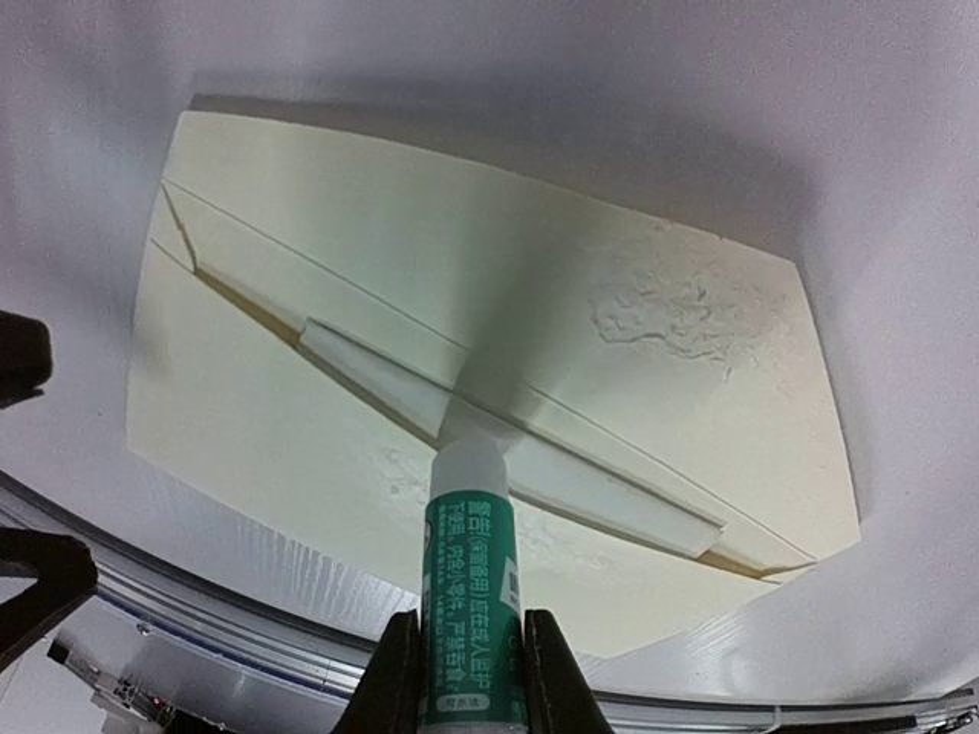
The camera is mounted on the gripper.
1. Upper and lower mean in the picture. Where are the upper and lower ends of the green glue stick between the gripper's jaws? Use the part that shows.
x=467, y=439 and x=475, y=733
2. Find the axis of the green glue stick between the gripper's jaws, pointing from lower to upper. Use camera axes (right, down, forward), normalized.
(-0.05, -0.67, 0.74)
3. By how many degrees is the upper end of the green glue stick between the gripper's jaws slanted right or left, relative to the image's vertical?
left by 2 deg
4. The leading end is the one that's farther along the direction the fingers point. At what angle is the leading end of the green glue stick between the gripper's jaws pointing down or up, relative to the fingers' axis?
up by 16 deg
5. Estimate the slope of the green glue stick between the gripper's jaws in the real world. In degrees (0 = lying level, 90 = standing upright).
80 deg
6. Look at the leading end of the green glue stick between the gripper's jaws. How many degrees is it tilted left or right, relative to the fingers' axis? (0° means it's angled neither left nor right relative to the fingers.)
left by 1 deg
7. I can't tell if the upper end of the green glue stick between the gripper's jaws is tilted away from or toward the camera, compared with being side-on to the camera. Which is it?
away
